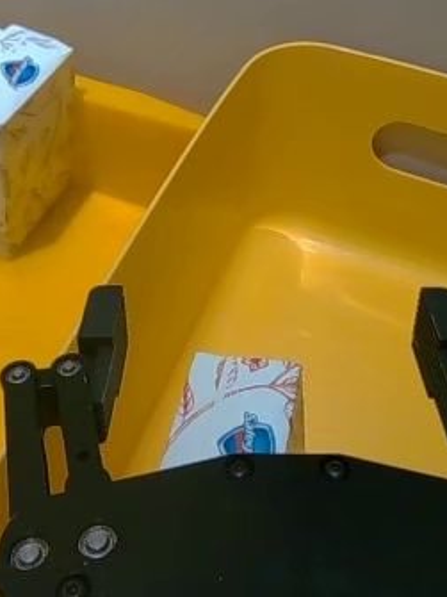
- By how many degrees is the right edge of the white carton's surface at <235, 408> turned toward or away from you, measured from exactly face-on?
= Toward by 1°
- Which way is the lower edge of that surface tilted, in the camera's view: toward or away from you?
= Toward
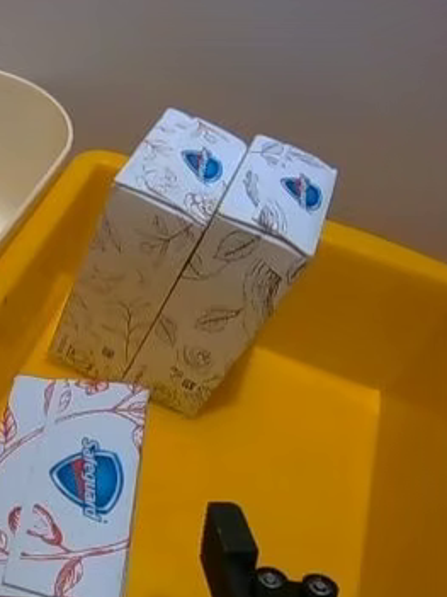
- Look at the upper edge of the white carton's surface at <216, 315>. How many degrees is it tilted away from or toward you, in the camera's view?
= Toward by 38°
